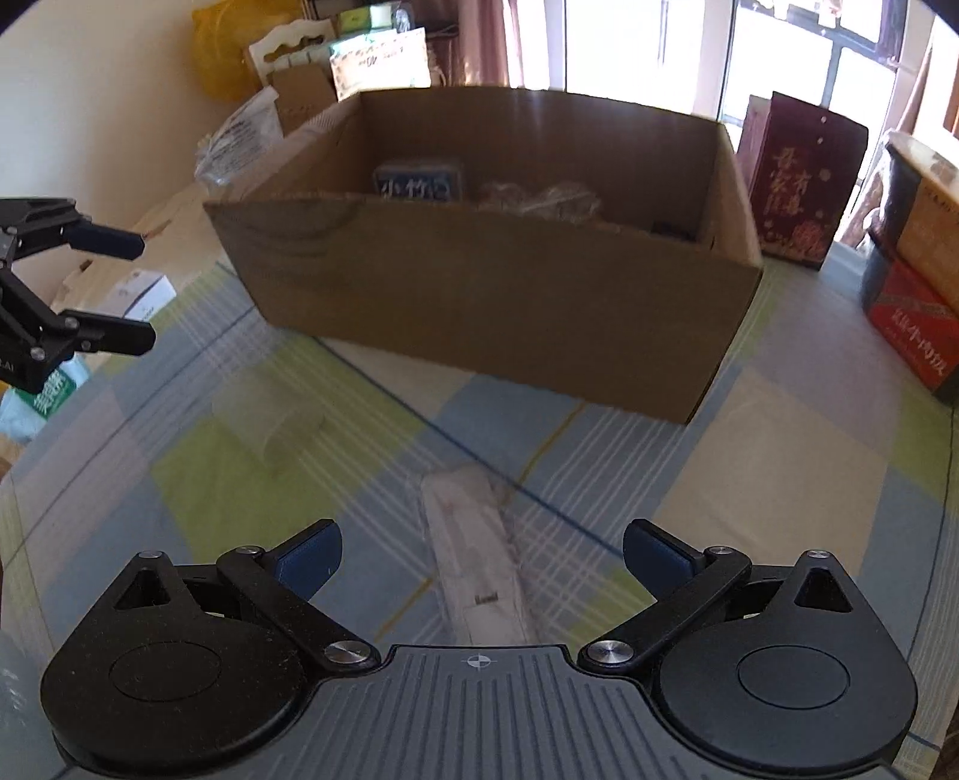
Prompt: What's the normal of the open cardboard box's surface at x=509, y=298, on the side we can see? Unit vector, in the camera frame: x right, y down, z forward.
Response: [-0.34, 0.78, -0.52]

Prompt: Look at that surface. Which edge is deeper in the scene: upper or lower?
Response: Lower

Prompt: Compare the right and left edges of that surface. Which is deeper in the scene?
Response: Left

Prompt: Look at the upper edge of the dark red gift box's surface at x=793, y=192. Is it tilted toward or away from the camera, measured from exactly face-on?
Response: Toward

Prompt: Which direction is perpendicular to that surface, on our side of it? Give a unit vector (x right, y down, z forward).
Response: [-0.23, 0.79, -0.57]

